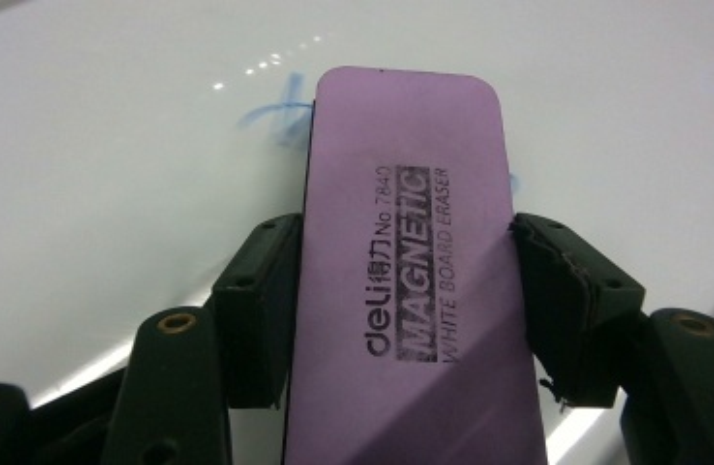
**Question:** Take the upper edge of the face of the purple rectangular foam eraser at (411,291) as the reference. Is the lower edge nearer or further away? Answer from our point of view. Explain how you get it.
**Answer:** Normal (right, down, forward): x=0.04, y=-0.39, z=-0.92
Result: nearer

